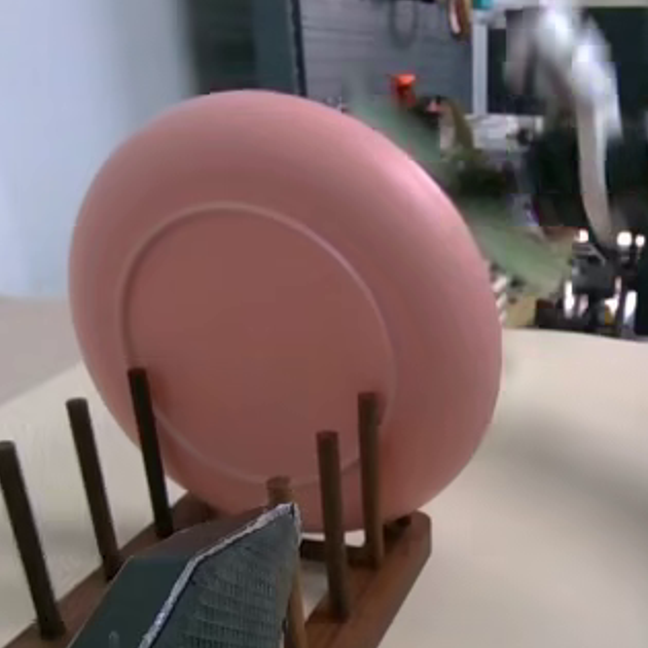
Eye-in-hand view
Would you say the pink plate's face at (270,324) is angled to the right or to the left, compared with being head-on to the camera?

To the left

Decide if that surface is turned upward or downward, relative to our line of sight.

Downward

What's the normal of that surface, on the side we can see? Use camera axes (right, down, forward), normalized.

x=-0.40, y=0.30, z=-0.87

